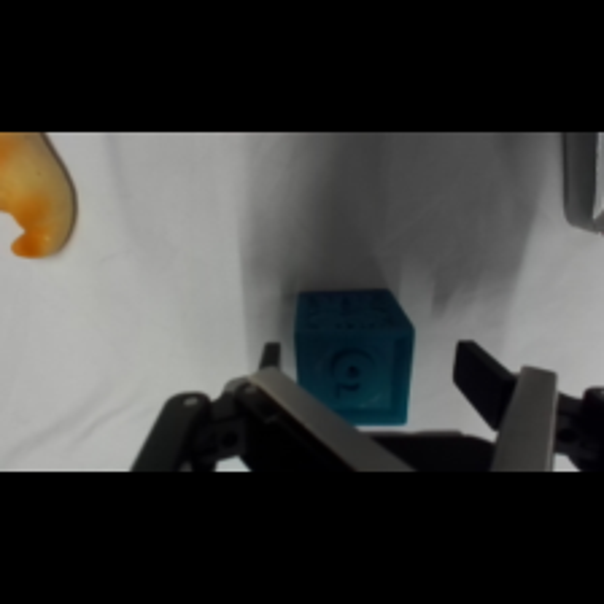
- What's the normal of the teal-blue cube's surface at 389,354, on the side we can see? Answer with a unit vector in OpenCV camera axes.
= x=-0.03, y=0.32, z=-0.95
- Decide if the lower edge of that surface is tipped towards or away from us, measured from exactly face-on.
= Away
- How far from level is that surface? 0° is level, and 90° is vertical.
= 2 deg
